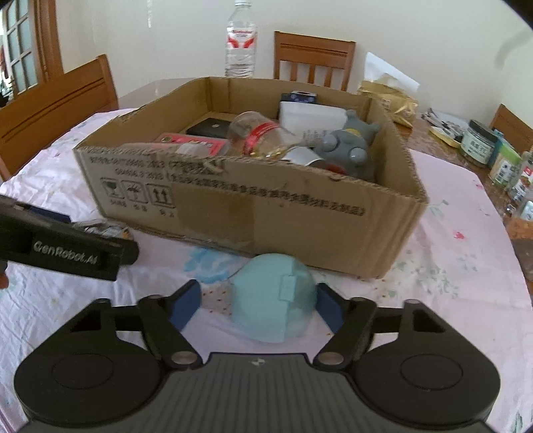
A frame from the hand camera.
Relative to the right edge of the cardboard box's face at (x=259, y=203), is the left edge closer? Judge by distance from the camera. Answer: No.
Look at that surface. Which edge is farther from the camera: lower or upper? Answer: Lower.
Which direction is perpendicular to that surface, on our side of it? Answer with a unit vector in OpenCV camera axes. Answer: x=-0.24, y=0.65, z=-0.72
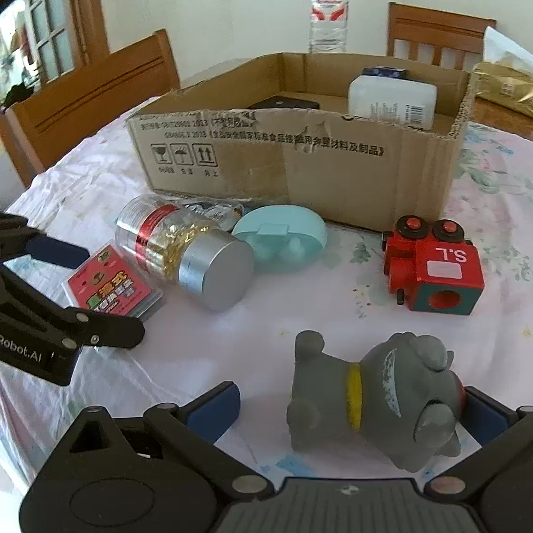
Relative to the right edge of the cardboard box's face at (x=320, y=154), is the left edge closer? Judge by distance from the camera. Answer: No.
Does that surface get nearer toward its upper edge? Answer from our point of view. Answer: Yes.
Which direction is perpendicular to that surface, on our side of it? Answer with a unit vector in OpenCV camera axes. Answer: x=-0.48, y=0.67, z=-0.56
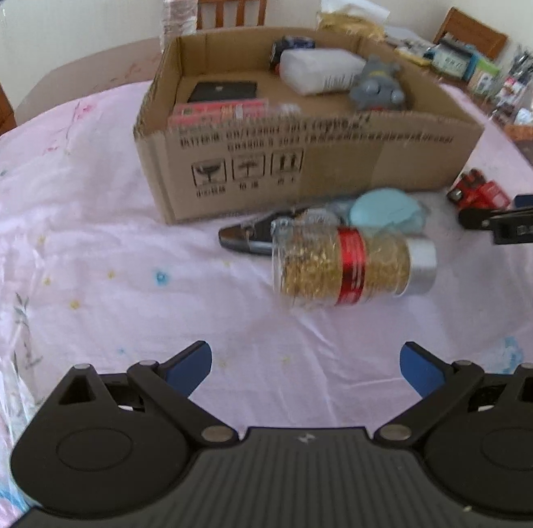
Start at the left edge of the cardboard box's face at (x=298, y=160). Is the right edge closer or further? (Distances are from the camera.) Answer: Further.
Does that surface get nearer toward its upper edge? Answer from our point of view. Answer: Yes.
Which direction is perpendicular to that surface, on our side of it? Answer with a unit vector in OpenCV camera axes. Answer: x=0.22, y=0.83, z=-0.52
